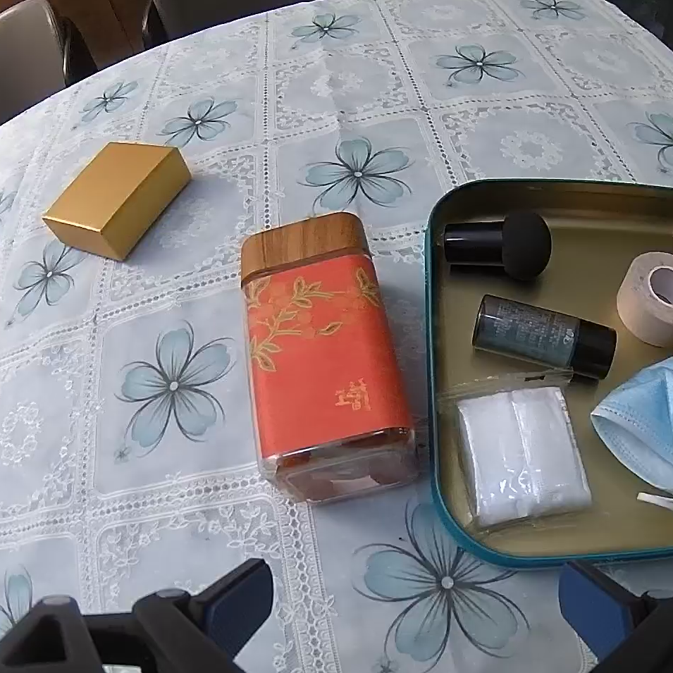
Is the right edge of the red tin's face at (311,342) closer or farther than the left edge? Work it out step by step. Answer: Normal (right, down, forward): [-0.20, -0.51, -0.84]
Result: Closer
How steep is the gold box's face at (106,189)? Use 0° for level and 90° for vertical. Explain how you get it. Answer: Normal (right, down, forward): [-0.19, -0.50, -0.84]
Up: [-0.19, -0.52, -0.83]
Result: 1°
